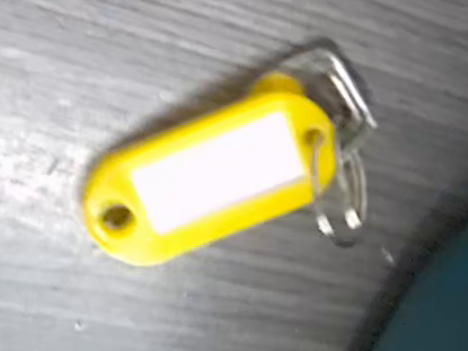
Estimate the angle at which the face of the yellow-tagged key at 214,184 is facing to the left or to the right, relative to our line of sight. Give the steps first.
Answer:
Normal (right, down, forward): x=0.32, y=0.54, z=-0.78
Result: right by 21°
